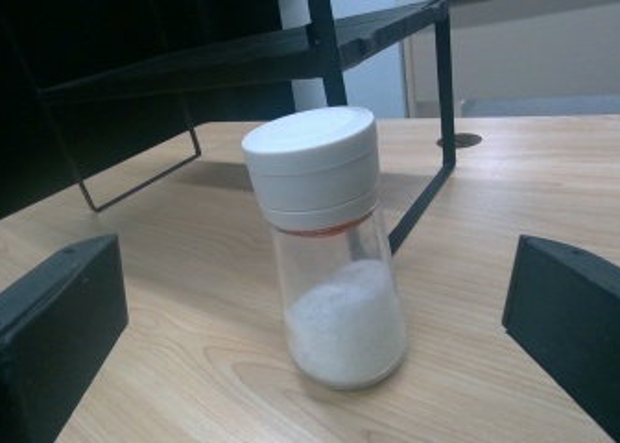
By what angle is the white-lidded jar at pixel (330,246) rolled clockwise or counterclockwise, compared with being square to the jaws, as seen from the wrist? 12° counterclockwise
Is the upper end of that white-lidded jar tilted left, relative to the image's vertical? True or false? True
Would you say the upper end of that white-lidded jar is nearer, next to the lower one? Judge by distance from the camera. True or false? True
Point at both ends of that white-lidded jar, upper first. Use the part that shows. (309,110) and (352,388)
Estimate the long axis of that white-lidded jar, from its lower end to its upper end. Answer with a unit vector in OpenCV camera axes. x=-0.15, y=-0.86, z=-0.48
